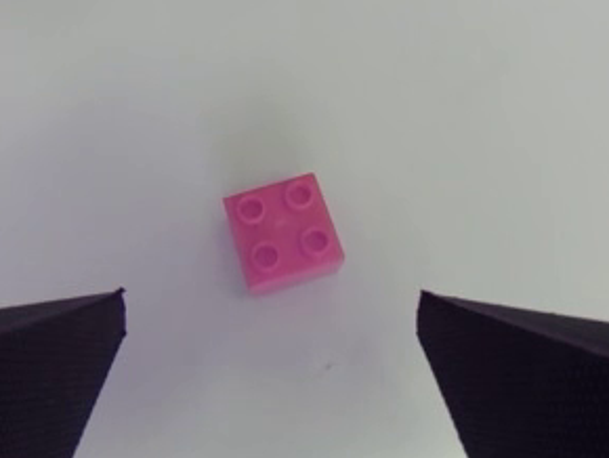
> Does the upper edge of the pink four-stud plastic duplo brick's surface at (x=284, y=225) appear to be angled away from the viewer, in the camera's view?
yes
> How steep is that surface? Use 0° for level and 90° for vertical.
6 deg
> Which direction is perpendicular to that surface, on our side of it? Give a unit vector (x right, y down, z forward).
x=0.00, y=-0.21, z=-0.98
